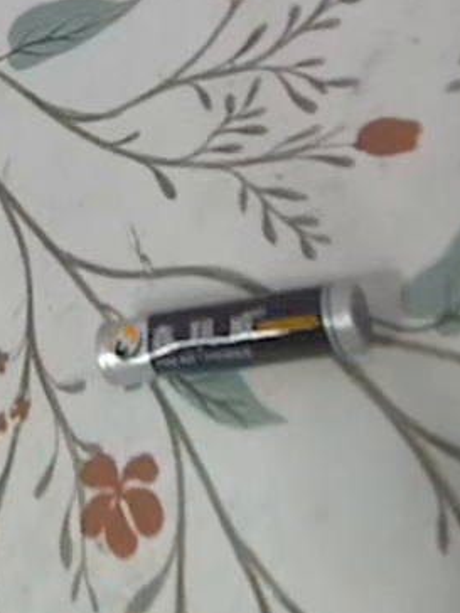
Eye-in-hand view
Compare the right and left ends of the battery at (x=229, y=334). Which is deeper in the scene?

left

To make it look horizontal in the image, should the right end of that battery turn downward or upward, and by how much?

turn it down by 10 degrees

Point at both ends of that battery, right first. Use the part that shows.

(x=367, y=311) and (x=96, y=357)

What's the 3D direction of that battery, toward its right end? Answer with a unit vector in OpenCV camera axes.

[0.91, -0.18, -0.38]

